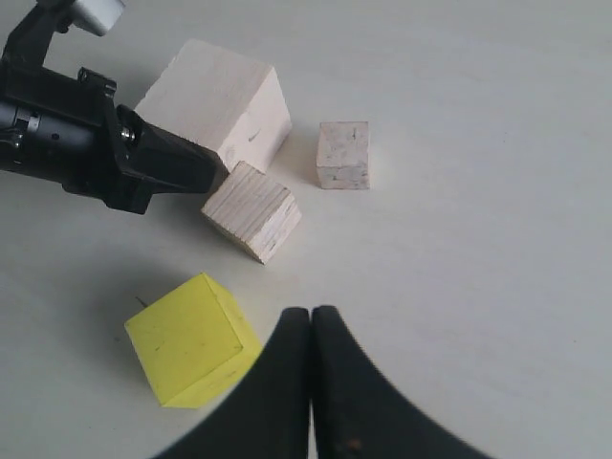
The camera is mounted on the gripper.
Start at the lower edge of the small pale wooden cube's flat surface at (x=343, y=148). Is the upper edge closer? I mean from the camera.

no

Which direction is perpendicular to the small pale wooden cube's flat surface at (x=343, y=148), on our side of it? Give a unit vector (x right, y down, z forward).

x=-0.15, y=-0.34, z=-0.93

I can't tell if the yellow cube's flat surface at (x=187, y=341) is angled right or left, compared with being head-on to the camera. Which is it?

left

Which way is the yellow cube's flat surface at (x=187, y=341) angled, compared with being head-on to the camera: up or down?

up

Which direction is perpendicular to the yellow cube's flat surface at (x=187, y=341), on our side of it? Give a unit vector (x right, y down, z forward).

x=-0.17, y=-0.36, z=-0.92

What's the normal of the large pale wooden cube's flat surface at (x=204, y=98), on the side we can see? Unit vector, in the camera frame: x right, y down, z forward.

x=-0.15, y=-0.38, z=-0.91

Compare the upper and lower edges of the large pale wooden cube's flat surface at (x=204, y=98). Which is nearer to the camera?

lower

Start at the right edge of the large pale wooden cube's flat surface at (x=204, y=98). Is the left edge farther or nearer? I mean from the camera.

farther

